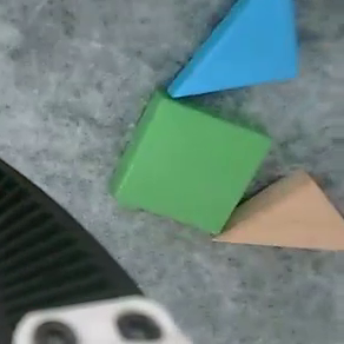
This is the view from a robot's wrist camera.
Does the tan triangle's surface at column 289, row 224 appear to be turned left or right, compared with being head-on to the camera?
Right
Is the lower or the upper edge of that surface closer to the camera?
Upper
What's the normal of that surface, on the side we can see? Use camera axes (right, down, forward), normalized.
x=0.28, y=0.50, z=-0.82
